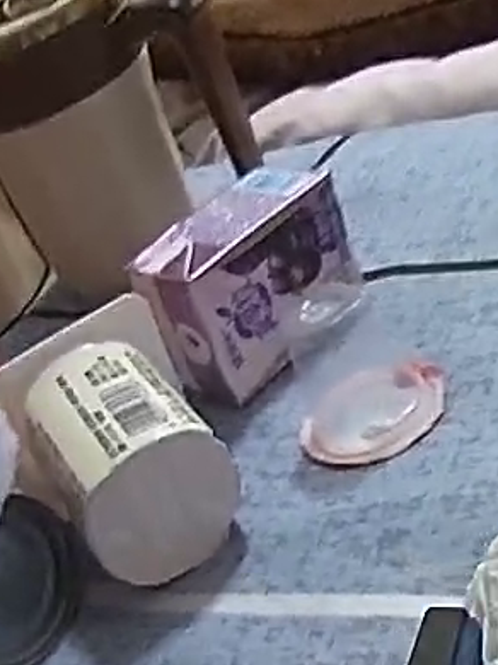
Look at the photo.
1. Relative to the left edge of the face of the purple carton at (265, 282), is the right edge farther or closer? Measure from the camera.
Farther.
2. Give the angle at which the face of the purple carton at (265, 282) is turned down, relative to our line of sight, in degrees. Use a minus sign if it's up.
11
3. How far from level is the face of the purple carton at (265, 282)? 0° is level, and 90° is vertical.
87 deg.
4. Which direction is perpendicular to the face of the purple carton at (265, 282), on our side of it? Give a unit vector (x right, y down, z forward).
(0.67, 0.17, -0.73)
